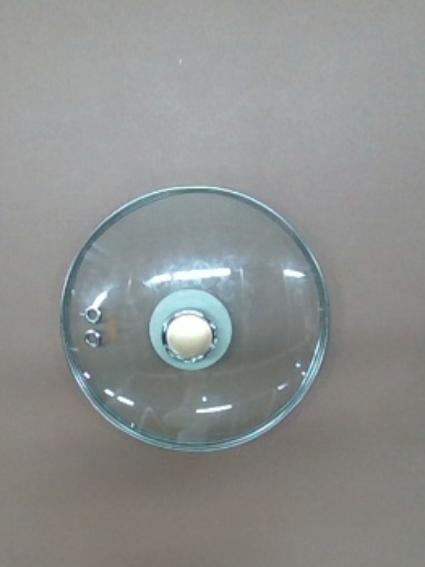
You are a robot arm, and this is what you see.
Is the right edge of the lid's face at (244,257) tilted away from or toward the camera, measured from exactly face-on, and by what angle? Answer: away from the camera by 4°
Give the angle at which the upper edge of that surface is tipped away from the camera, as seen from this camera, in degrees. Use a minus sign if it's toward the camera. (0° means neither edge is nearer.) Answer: -4
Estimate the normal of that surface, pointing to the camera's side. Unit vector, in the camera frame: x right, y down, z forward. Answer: [0.02, 0.11, -0.99]
